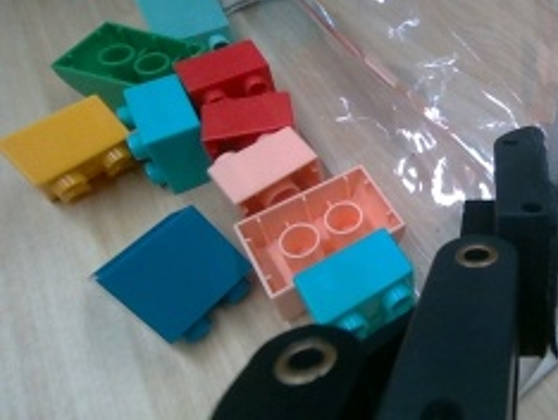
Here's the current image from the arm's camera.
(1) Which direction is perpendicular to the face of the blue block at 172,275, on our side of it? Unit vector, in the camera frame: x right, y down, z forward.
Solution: x=0.28, y=-0.01, z=-0.96
